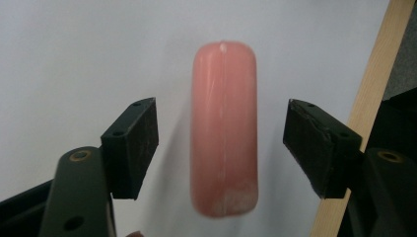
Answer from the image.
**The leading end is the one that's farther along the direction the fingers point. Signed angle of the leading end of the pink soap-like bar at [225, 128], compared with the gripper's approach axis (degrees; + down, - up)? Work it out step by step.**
Ends: upper [227, 41]; lower [222, 217]
Axis, lower to upper (right, down, forward): (0.04, -0.99, 0.10)
Fingers: (0.00, -0.30, 0.95)
Result: -67

